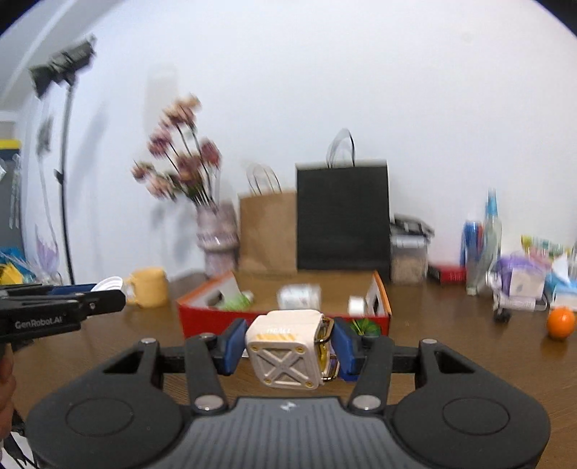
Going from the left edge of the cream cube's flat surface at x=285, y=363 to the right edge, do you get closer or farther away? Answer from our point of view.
closer
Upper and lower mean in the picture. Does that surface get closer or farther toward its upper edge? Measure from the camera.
closer
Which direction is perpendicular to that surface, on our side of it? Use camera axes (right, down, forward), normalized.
x=-0.24, y=0.24, z=-0.94
